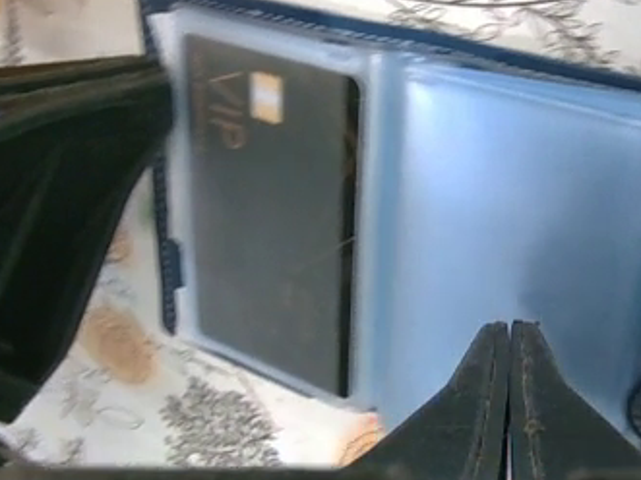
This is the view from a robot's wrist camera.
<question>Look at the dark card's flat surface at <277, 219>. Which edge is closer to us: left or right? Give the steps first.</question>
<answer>Normal (right, down, forward): (-0.64, 0.33, -0.69)
Result: right</answer>
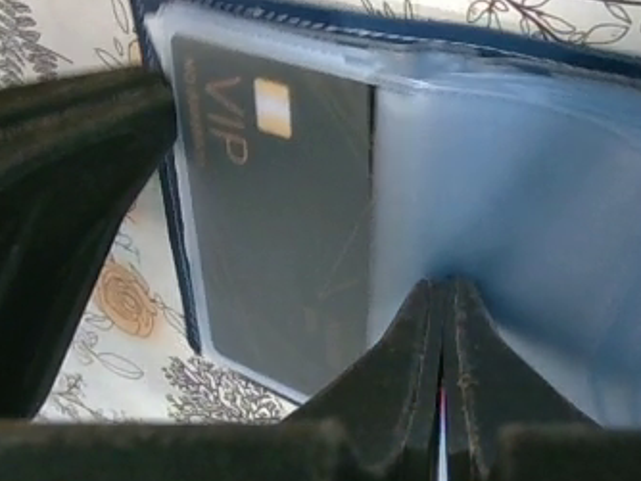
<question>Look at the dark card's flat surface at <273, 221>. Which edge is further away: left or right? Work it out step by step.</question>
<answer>Normal (right, down, forward): (-0.61, 0.45, -0.65)
Result: left</answer>
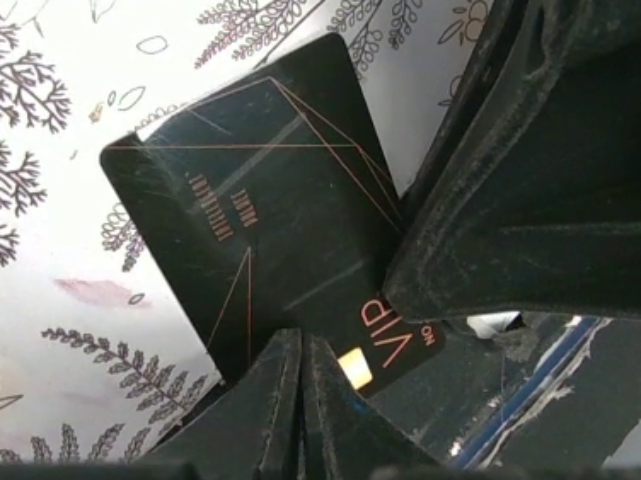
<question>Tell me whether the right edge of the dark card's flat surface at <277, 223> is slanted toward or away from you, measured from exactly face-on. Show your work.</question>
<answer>Normal (right, down, forward): (0.46, 0.29, -0.84)
Result: away</answer>
